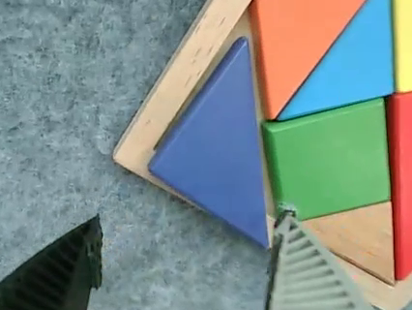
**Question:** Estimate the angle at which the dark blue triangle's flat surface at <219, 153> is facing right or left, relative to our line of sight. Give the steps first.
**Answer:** Normal (right, down, forward): (0.21, 0.31, -0.93)
Result: 15 deg right

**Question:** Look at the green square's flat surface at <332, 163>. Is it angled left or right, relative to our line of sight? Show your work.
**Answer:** Normal (right, down, forward): (0.18, 0.34, -0.92)
Result: right

